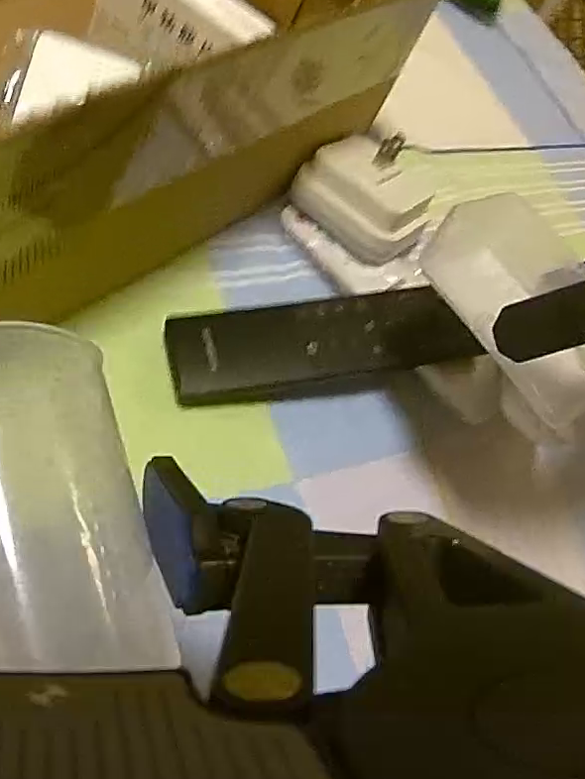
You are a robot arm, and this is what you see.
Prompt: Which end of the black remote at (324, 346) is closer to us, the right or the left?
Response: left

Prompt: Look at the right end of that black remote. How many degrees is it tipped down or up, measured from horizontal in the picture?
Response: 12 degrees up

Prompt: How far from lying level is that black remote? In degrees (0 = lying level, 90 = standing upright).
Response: 15 degrees

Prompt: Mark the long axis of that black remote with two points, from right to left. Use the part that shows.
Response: (479, 313) and (168, 376)

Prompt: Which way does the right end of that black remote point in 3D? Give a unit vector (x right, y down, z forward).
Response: x=0.95, y=-0.18, z=0.24

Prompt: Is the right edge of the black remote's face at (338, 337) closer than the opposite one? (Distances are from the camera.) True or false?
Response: false

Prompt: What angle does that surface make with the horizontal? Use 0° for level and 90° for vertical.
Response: 16 degrees

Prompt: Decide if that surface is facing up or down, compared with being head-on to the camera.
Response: up

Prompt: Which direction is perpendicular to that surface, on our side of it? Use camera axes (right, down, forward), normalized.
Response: x=0.13, y=-0.42, z=-0.90

